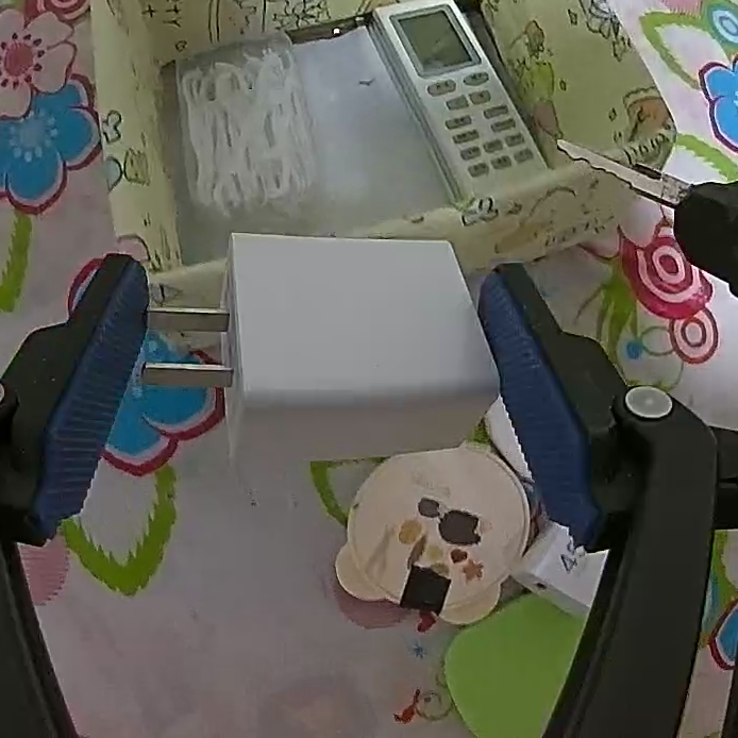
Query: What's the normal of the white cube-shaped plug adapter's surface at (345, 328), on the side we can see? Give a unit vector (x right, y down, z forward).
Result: (0.20, -0.43, -0.88)
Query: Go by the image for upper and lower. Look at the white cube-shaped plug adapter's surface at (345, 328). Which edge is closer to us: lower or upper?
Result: The lower edge
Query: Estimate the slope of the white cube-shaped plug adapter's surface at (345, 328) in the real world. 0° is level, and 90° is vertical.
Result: 18 degrees
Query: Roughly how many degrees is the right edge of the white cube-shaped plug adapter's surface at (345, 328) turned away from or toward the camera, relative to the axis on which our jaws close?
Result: Away from the camera by 7 degrees
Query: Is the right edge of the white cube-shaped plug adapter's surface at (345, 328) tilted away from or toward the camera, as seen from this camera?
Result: Away from the camera
